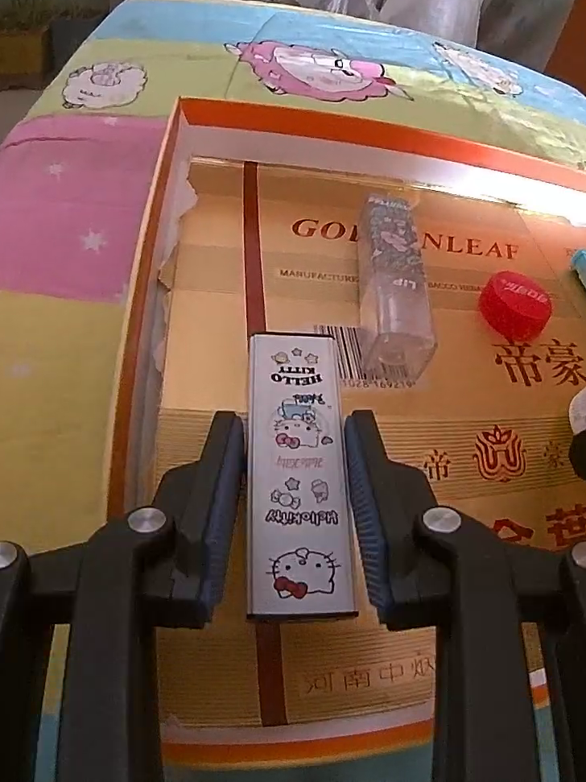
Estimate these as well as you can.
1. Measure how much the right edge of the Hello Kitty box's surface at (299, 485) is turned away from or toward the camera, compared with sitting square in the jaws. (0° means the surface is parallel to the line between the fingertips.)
6° away
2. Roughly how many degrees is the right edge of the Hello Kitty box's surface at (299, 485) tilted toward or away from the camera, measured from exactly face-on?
7° away
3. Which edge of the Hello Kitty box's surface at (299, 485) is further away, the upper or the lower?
upper
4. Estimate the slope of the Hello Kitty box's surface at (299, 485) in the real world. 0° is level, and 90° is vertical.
5°
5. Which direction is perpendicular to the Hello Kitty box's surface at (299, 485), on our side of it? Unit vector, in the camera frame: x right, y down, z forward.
[0.11, -0.48, -0.87]
